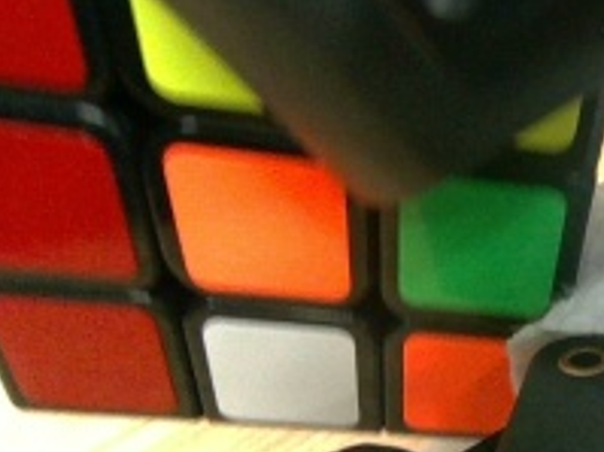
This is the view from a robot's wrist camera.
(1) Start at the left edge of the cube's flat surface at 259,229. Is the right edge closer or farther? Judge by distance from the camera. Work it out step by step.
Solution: Normal (right, down, forward): [-0.26, 0.56, -0.79]
Result: closer
